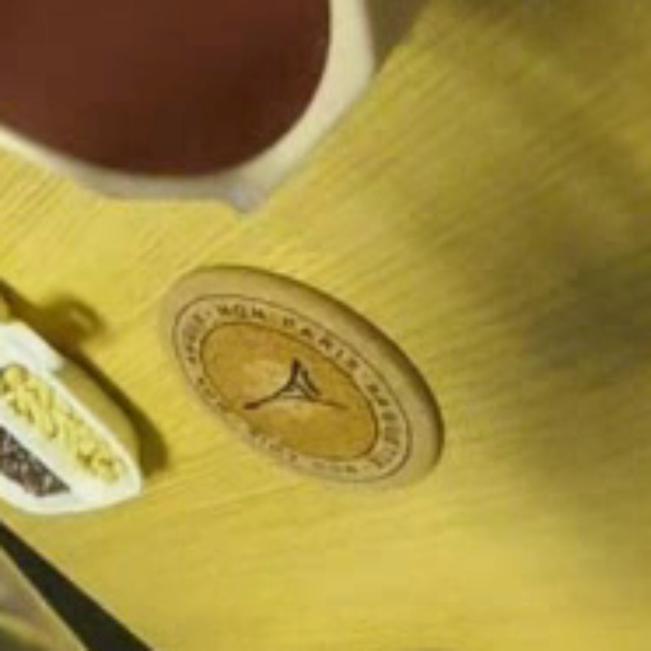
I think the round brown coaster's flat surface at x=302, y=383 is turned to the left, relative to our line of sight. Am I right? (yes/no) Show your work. Normal (right, down, forward): (-0.51, 0.59, -0.63)
Result: yes
